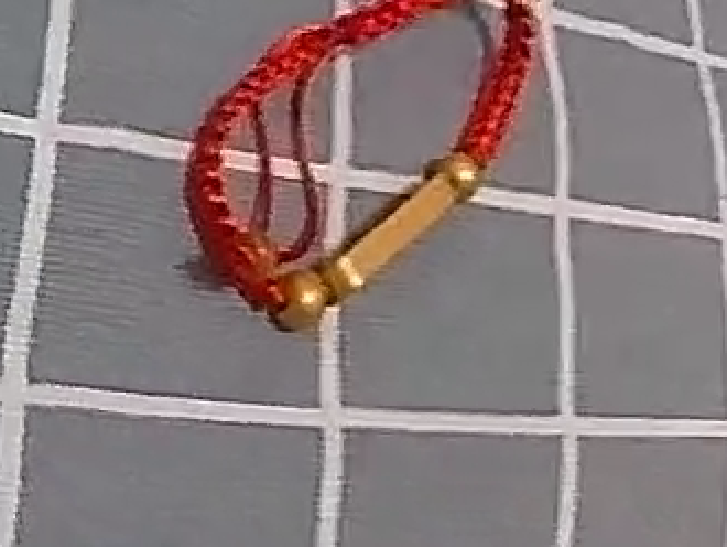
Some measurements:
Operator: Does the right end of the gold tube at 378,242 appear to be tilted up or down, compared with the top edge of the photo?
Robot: Up.
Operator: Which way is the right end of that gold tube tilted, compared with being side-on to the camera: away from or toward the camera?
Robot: Away from the camera.
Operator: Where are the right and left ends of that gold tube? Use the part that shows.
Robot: 477,160 and 277,321
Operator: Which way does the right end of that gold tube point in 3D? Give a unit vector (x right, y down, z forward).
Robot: x=0.66, y=-0.48, z=0.58
